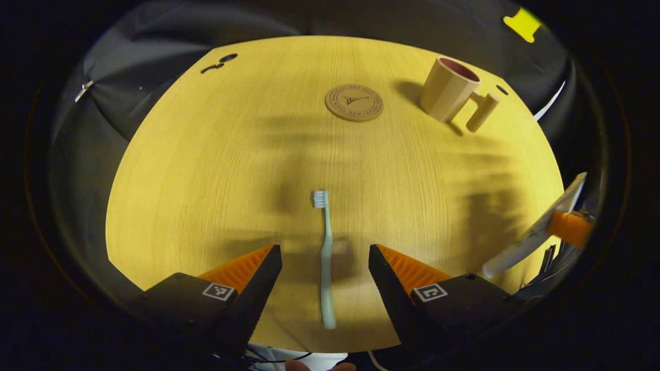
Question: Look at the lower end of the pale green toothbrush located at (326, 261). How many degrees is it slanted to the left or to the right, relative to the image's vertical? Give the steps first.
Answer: Ends: lower (326, 329); upper (326, 189)
Result: 0 deg.

